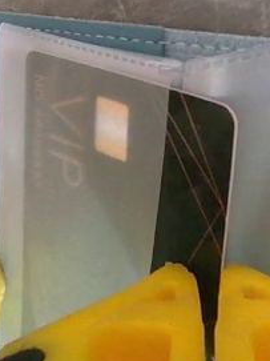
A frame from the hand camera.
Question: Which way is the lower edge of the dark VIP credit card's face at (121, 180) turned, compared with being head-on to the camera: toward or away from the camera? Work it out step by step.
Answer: Normal (right, down, forward): x=-0.71, y=0.22, z=-0.67
Result: away

